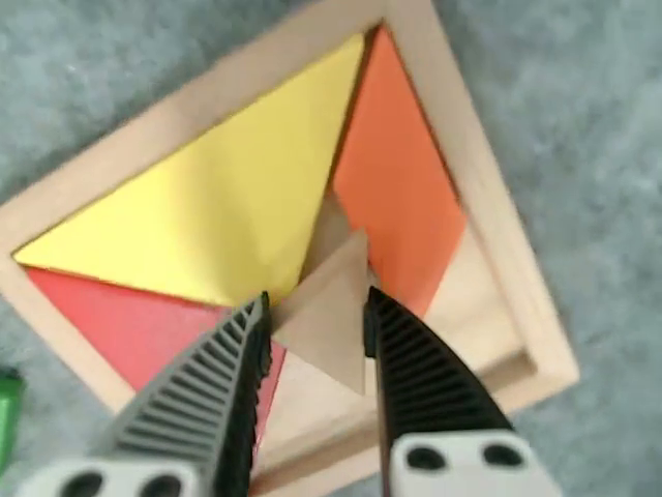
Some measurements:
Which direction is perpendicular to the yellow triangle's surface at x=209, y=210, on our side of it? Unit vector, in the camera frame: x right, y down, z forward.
[0.00, 0.49, -0.87]

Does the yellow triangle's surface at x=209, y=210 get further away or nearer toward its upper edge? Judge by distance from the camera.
Nearer.

